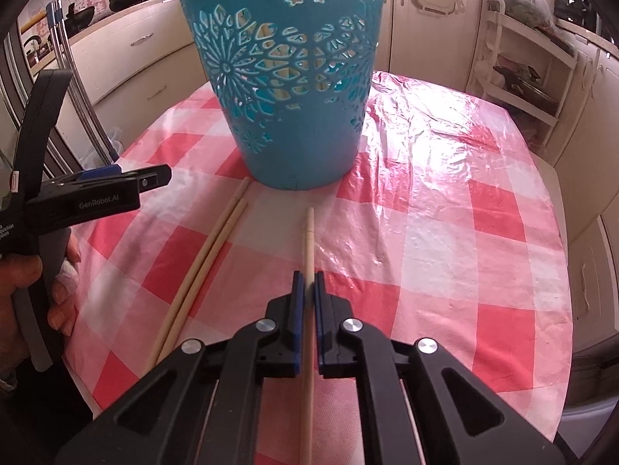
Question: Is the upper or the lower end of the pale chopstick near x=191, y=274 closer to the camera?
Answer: lower

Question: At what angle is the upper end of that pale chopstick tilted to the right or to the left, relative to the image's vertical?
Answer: right by 27°

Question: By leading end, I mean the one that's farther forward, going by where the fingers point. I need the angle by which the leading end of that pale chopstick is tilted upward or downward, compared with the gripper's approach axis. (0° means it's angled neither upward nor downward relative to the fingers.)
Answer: up by 40°

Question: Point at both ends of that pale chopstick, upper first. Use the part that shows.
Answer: x=248, y=178 and x=146, y=375

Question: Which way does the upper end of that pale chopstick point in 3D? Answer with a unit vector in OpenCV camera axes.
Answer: (0.30, -0.80, 0.51)

